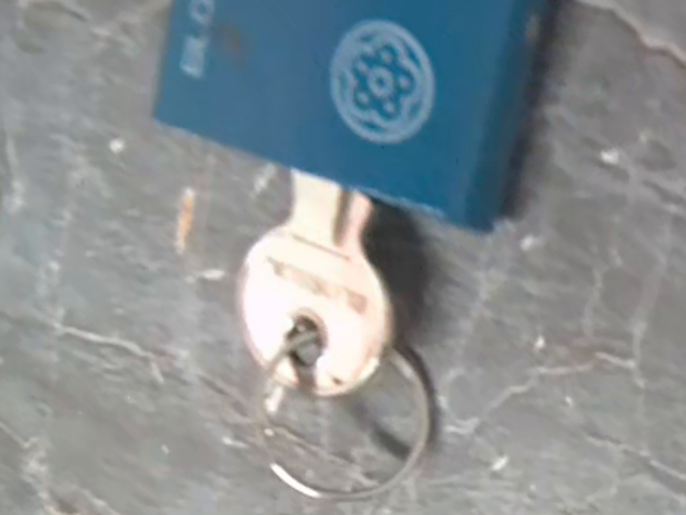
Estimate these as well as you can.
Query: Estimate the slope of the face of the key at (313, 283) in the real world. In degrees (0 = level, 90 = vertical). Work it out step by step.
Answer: Normal (right, down, forward): (-0.56, -0.08, -0.83)
Up: (-0.55, -0.07, -0.83)
Result: 1 deg.
